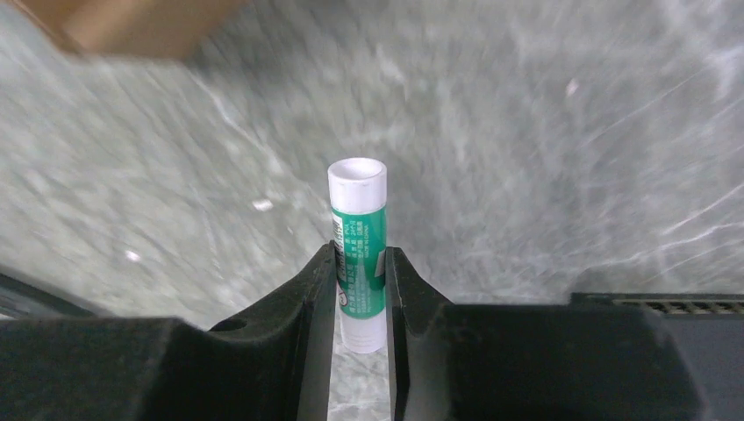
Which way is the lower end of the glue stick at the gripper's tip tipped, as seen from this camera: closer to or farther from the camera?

Farther.

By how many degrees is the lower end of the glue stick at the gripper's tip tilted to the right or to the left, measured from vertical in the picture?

2 degrees right.

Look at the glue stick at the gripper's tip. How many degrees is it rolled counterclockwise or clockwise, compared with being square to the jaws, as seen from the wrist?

0 degrees.

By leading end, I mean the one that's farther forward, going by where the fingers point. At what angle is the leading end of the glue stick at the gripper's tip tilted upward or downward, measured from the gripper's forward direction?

68 degrees up.

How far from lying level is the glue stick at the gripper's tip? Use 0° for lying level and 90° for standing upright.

8 degrees.

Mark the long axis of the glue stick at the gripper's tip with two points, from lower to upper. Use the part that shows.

column 364, row 353 and column 357, row 158

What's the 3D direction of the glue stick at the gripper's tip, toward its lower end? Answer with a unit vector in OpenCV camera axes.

[0.02, 0.88, 0.47]

